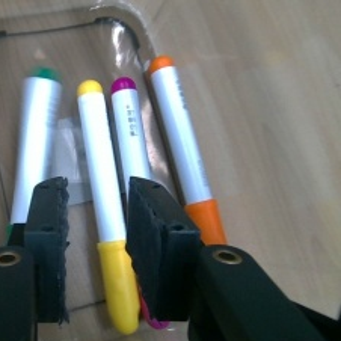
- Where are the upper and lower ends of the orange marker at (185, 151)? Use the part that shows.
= (158, 56) and (212, 246)
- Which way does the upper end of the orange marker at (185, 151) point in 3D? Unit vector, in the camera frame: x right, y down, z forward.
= [-0.26, -0.96, 0.13]
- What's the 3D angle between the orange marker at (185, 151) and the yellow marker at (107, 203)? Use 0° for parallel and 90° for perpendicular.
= 4°
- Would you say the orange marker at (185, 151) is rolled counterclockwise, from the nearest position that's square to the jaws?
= Yes
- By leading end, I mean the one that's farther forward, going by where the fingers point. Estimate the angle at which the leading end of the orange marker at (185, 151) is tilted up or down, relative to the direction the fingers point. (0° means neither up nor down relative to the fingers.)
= Up by 62°
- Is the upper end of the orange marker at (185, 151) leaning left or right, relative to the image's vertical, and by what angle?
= Left by 16°
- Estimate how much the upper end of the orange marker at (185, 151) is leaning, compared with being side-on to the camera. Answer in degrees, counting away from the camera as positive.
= 11
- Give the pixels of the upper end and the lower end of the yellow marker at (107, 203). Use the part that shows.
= (87, 80) and (128, 334)
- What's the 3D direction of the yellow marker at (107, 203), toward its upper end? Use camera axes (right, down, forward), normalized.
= [-0.19, -0.97, 0.16]
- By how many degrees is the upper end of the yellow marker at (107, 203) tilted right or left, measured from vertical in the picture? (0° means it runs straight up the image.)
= Left by 9°
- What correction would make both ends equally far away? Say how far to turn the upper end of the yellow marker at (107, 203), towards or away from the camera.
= Turn it towards the camera by 6°
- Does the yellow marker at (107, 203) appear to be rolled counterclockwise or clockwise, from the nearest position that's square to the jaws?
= Counterclockwise
